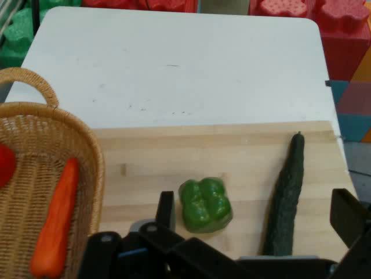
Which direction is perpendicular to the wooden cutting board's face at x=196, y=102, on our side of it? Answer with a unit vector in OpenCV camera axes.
(0.00, -0.59, -0.81)
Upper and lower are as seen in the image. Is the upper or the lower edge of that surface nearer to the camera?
lower
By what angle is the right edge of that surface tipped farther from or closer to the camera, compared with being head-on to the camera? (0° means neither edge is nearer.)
farther by 1°
